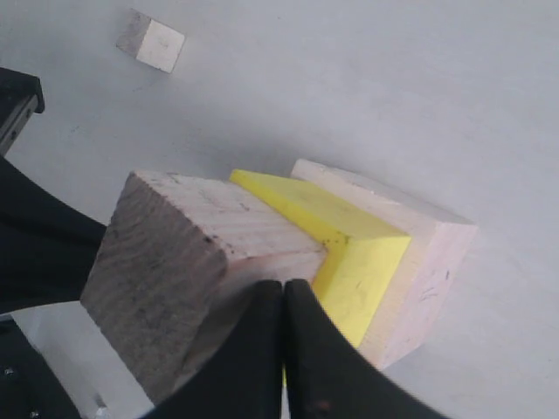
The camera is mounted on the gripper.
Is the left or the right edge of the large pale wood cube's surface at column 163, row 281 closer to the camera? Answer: right
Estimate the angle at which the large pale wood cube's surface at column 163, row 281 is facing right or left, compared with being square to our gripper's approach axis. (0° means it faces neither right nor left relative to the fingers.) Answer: 39 deg left
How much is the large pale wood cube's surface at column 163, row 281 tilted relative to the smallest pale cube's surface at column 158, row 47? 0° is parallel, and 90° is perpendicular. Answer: 88 deg
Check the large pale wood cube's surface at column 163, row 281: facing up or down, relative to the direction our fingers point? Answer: up
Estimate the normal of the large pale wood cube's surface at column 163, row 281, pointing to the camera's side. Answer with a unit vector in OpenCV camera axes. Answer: [-0.57, -0.07, -0.82]
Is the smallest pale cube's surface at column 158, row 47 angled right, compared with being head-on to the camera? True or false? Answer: true
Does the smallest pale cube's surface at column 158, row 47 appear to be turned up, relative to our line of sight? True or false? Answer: false
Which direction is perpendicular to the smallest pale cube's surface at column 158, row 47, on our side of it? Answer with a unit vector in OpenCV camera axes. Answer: [0.66, 0.52, -0.54]
